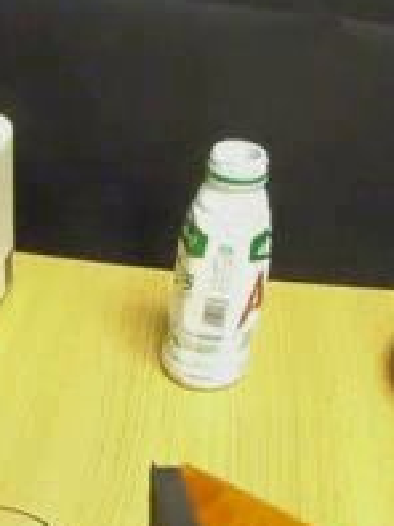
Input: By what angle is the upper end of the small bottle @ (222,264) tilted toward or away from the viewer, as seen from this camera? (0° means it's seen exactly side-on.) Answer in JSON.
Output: {"direction": "toward", "degrees": 24}
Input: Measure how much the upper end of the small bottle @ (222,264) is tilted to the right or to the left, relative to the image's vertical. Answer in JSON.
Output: {"direction": "right", "degrees": 10}
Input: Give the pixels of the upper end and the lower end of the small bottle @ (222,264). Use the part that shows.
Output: (241,141) and (200,387)
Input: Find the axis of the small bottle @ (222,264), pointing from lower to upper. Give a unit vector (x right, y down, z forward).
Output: x=0.12, y=-0.91, z=-0.40
